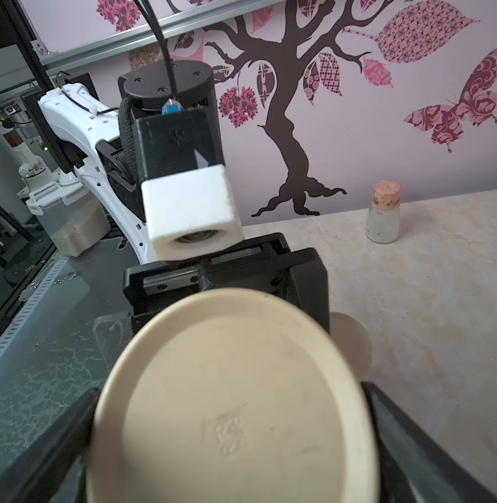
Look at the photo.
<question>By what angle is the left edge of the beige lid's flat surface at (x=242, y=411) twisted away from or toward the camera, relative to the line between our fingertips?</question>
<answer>away from the camera by 3°</answer>
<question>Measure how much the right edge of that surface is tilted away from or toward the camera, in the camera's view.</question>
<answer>toward the camera by 1°</answer>
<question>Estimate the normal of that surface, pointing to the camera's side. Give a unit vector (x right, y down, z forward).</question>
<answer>(0.00, -0.37, -0.93)</answer>
